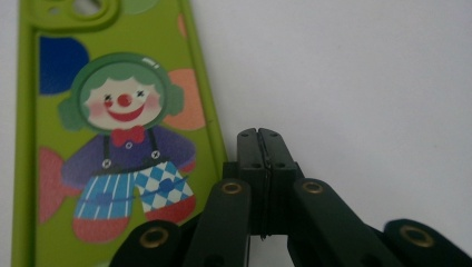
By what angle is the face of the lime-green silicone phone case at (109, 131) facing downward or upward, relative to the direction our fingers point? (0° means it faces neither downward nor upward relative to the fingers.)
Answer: Up by 35°
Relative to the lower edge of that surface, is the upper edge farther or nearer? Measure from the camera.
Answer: Farther
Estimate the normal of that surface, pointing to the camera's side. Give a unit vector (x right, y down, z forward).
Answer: (0.16, -0.29, -0.94)
